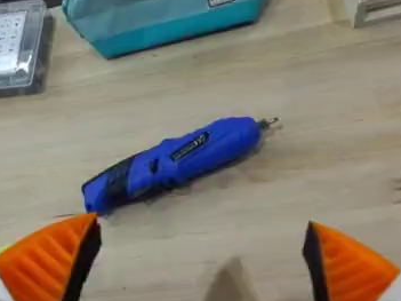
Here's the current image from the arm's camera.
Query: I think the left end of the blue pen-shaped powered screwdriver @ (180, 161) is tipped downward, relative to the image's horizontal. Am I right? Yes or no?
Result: Yes.
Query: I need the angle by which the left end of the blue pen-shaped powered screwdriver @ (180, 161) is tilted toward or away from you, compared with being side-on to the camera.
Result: Away from me by 7°.
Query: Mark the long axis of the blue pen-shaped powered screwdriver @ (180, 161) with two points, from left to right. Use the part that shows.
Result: (83, 202) and (278, 119)
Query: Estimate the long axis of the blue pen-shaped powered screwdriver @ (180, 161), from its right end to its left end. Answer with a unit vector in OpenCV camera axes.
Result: [-0.92, 0.39, 0.06]
